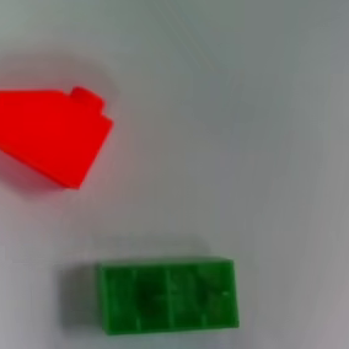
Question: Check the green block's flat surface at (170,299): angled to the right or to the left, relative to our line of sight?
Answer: Right.

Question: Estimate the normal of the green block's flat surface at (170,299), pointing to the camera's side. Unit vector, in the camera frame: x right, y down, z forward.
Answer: x=0.19, y=-0.09, z=-0.98

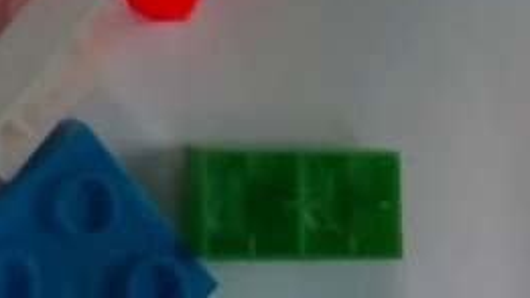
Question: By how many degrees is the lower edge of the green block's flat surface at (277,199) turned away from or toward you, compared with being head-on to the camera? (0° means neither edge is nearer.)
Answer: 0 degrees.

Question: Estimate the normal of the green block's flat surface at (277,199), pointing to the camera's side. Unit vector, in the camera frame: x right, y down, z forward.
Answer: x=0.26, y=-0.04, z=-0.96

